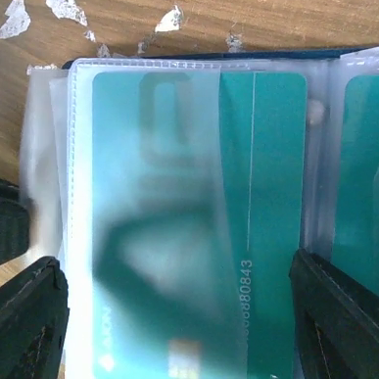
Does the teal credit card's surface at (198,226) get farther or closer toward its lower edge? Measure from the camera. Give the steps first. Normal (right, down, forward): (-0.23, 0.17, -0.96)
Result: Farther.
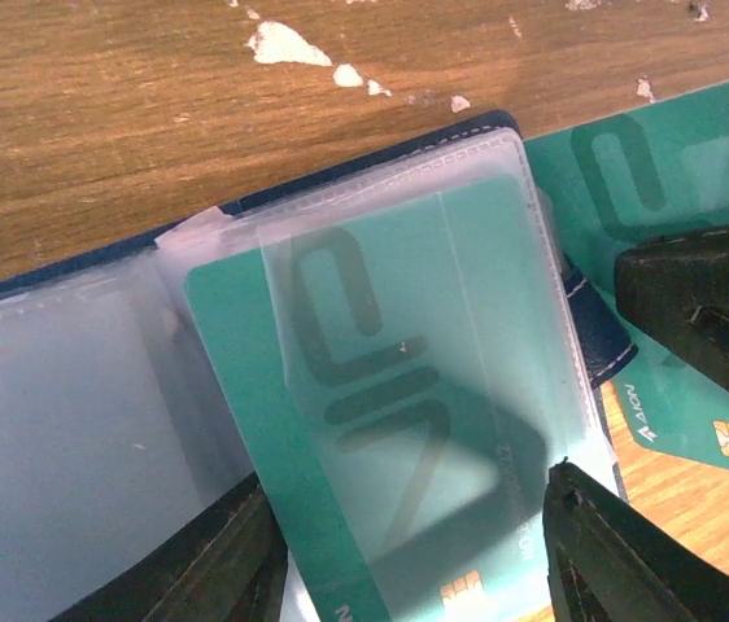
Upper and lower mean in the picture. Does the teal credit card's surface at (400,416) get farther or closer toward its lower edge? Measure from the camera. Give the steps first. Normal (right, down, forward): (0.19, 0.14, -0.97)
Result: Farther.
